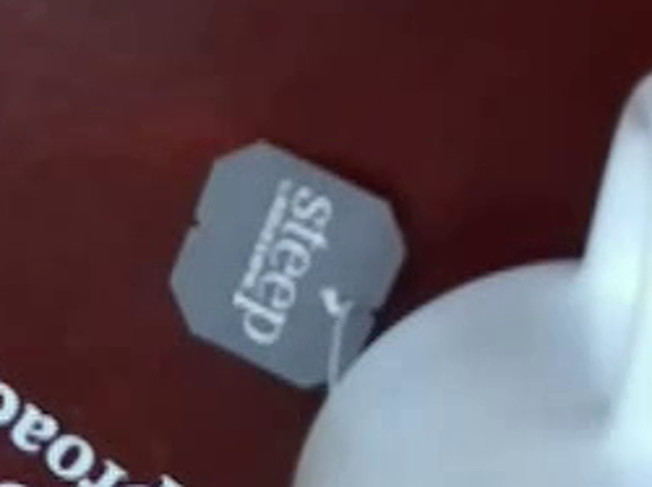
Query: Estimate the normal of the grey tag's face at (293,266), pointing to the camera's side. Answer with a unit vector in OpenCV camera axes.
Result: [-0.06, 0.28, -0.96]
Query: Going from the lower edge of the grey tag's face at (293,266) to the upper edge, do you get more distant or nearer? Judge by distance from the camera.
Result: Nearer
